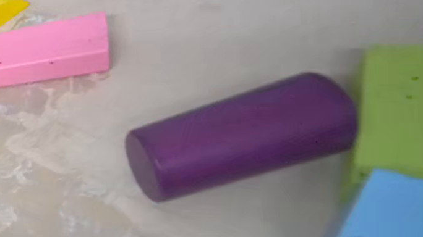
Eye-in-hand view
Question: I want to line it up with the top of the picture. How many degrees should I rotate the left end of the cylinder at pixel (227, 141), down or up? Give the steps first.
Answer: Ends: left (132, 172); right (352, 100)
Result: turn it up by 18 degrees

